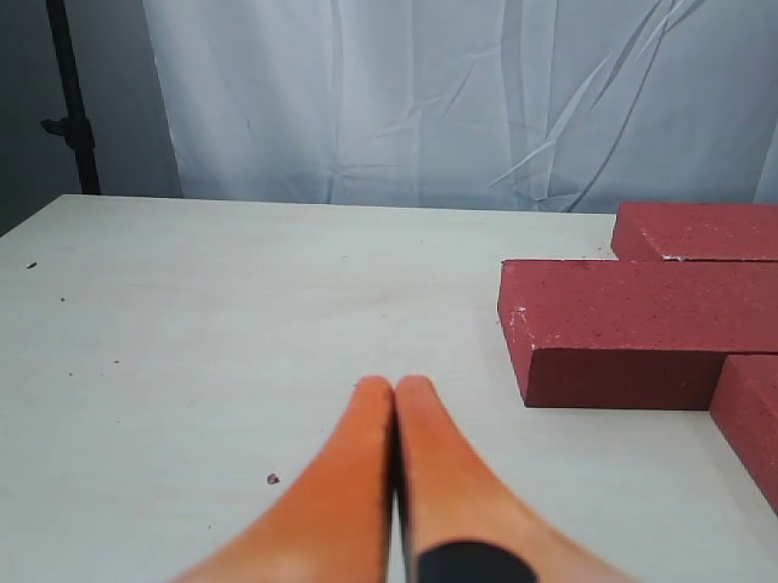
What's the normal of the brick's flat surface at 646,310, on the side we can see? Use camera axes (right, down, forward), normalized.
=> x=0.02, y=-0.85, z=-0.52
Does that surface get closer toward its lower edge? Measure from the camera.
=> yes
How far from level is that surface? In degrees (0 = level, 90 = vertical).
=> 0°
